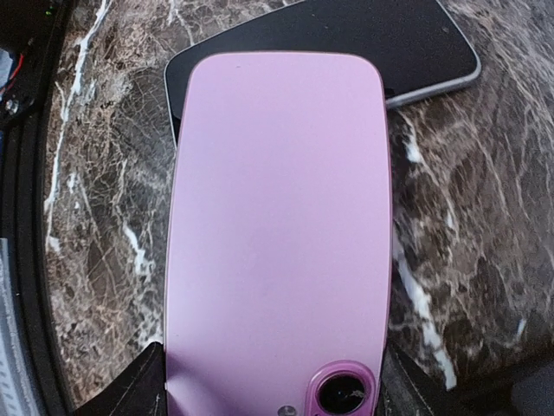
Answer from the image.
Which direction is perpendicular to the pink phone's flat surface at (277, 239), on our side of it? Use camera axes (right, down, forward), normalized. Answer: (-0.06, -0.17, -0.98)
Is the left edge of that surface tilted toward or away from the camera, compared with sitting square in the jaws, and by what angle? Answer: Away by 4°.
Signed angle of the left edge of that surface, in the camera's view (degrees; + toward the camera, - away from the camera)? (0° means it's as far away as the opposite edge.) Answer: -3
